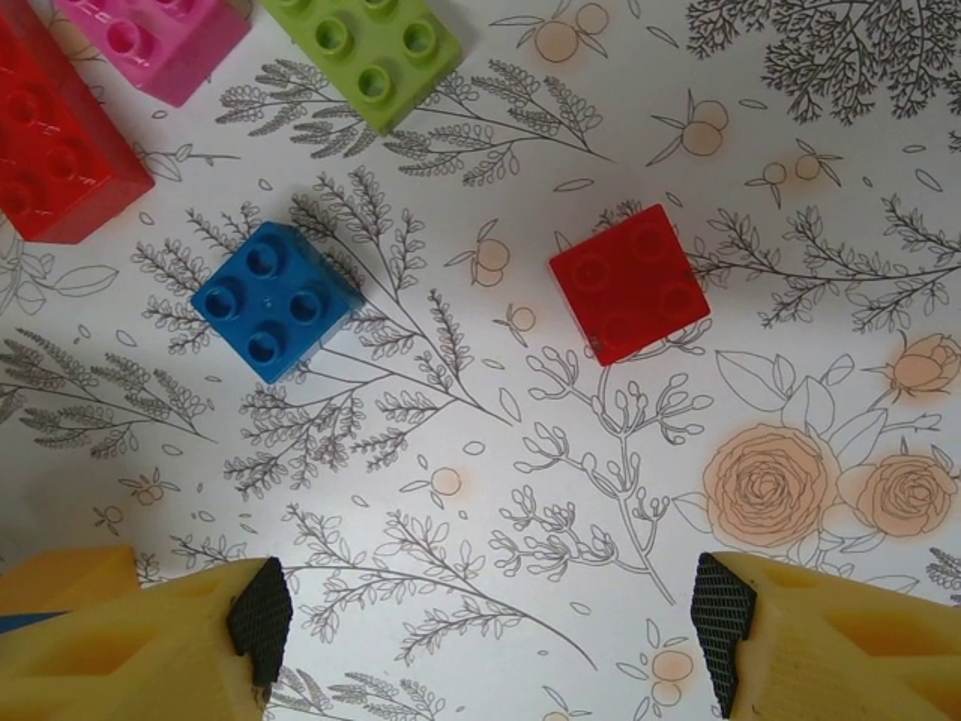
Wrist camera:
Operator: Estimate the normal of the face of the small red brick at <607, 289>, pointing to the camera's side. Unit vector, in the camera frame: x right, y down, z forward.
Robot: x=-0.18, y=0.20, z=-0.96
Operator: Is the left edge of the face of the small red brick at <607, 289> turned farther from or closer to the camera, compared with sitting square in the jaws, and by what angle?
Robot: 10° farther from the camera
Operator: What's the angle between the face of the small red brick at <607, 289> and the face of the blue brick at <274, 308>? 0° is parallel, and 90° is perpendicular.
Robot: 8°
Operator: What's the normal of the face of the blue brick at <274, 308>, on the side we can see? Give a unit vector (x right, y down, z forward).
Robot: x=-0.05, y=0.15, z=-0.99
